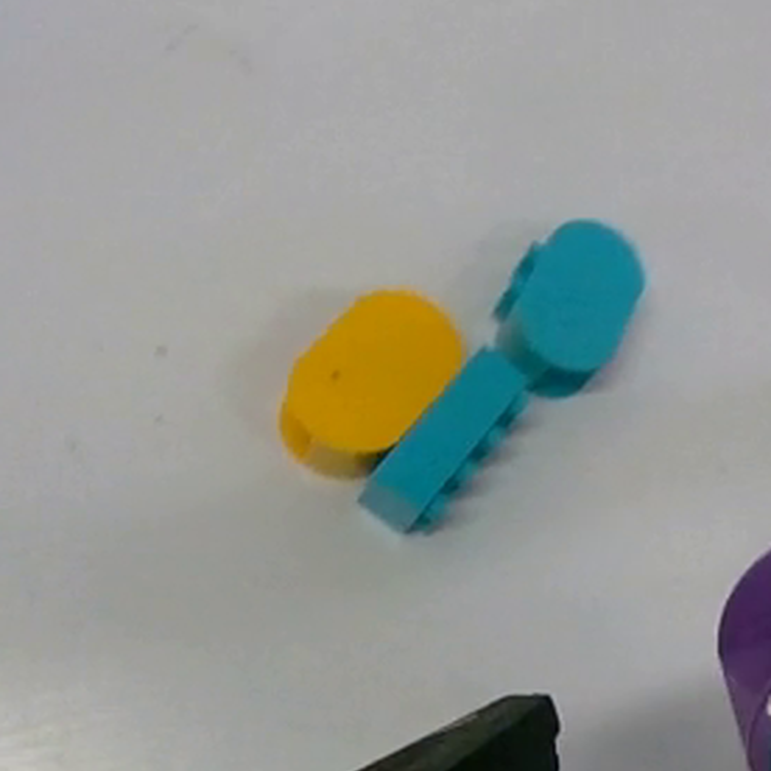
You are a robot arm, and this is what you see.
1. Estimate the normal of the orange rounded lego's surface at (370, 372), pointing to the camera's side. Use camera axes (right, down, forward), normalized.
[0.17, -0.36, -0.92]
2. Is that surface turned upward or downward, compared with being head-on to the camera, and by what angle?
22 deg up
